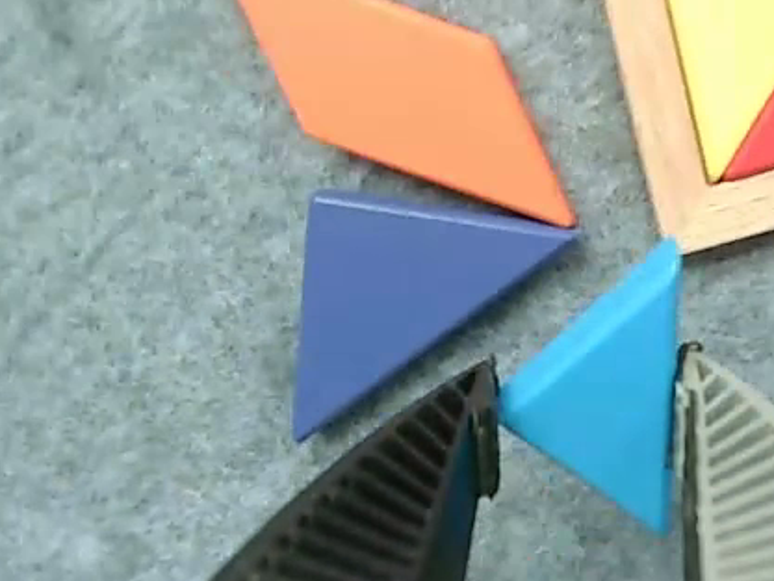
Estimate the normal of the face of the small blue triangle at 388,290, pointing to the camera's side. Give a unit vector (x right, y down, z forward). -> [-0.24, 0.26, -0.93]
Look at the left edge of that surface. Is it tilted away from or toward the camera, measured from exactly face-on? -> Away from the camera
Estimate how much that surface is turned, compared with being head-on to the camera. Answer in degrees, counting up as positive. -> -16
